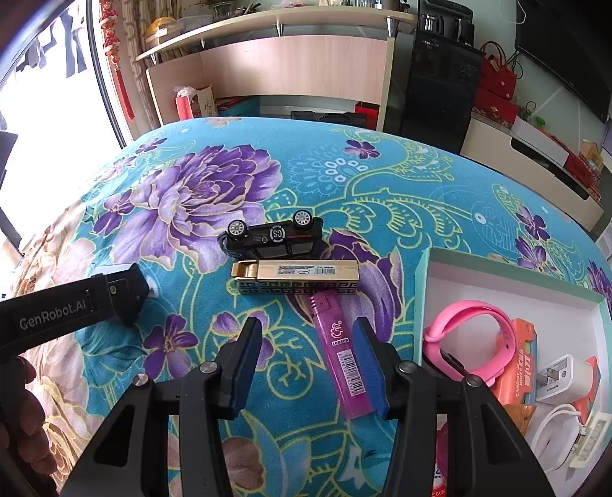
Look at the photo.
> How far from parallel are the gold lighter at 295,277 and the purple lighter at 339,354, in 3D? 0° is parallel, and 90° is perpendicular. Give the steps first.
Ends: left 231,277; right 359,276
Axis, right to left (right, down, forward): [-1.00, 0.01, 0.01]
Other ends: upper 319,292; lower 359,416
Other axis, lower to upper: [-0.25, -0.73, 0.63]
Result: 75°.
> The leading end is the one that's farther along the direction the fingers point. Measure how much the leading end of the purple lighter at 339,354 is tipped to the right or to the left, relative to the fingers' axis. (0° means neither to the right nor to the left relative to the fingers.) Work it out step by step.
Ends: upper 319,292; lower 359,416
Axis, lower to upper (right, down, forward): [-0.25, -0.73, 0.63]
Fingers: [-0.01, -0.20, 0.98]
Result: Left by 18°.
